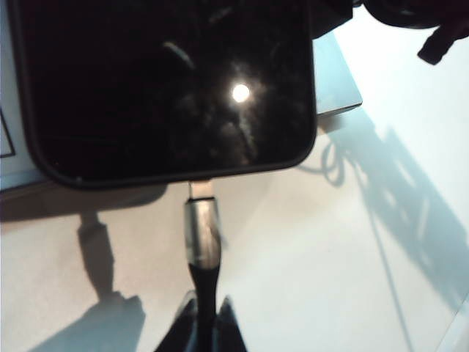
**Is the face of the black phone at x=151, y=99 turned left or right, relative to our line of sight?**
right

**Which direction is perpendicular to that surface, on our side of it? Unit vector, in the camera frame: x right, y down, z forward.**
[0.44, 0.10, -0.89]

